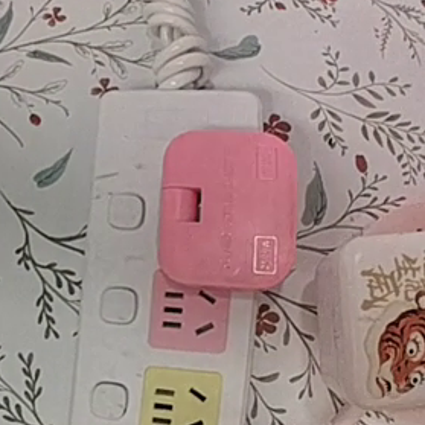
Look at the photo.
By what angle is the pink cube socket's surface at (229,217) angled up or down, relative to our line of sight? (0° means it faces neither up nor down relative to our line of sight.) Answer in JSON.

{"direction": "up", "degrees": 14}

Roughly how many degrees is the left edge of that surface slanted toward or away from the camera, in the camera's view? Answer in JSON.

{"direction": "away", "degrees": 3}

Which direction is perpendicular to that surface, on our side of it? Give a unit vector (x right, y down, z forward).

(-0.09, -0.24, -0.97)

